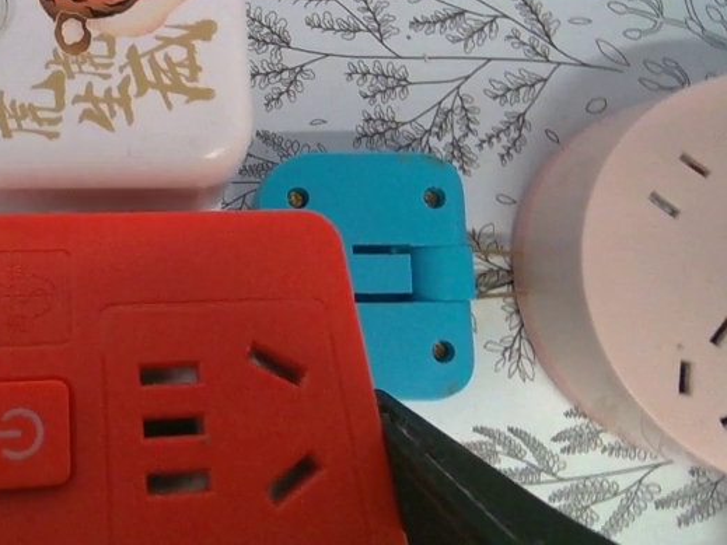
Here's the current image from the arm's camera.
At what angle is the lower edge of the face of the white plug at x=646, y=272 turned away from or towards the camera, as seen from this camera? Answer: 4 degrees towards
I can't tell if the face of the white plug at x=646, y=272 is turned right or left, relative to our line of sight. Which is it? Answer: Right
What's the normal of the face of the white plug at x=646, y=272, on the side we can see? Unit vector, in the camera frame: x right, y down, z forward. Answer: (0.31, -0.03, -0.95)
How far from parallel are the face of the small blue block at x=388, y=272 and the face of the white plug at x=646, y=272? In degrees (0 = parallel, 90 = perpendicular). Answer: 2 degrees
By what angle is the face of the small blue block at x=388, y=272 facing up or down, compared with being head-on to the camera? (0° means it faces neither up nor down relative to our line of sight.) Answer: 2 degrees up
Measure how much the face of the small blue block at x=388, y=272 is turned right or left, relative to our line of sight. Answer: 22 degrees right
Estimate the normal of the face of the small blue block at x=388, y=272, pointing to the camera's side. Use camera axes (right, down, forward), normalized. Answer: (0.34, -0.02, -0.94)
